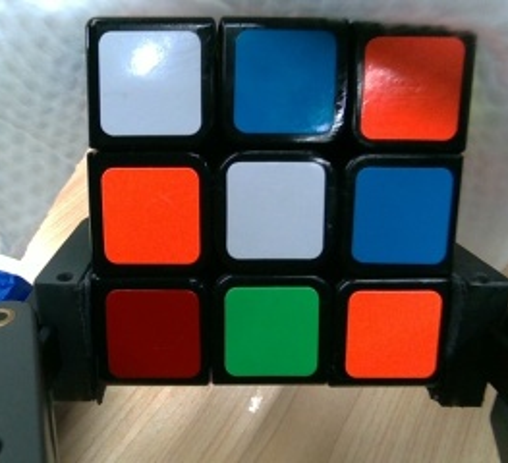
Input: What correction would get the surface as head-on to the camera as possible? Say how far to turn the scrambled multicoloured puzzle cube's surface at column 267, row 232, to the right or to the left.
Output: Turn it left by 5 degrees.
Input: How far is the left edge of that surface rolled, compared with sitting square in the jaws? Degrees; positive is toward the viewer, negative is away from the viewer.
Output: -3
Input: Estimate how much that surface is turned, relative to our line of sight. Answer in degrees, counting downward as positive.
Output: 11
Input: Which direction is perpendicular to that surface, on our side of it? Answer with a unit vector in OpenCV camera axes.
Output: [0.06, 0.20, -0.98]
